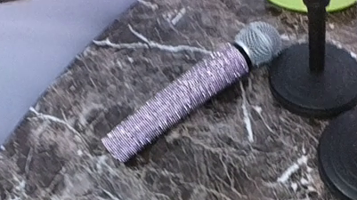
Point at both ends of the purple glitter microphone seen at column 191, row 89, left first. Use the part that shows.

column 111, row 154 and column 276, row 30

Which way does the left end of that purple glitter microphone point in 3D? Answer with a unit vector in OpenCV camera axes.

[-0.78, 0.62, -0.07]

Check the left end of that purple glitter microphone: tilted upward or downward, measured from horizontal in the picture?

Downward.

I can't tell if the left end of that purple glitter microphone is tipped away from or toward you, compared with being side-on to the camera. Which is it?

Toward me.

